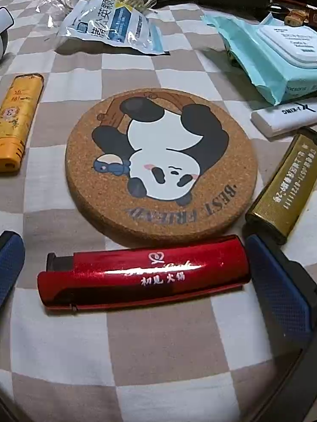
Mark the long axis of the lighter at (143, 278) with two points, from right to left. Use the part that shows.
(248, 261) and (37, 282)
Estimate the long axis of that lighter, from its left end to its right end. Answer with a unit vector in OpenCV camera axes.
x=0.98, y=-0.08, z=0.17
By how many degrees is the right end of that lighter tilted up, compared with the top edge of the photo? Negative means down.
6
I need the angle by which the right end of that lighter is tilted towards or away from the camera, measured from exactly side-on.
Away from the camera by 6°
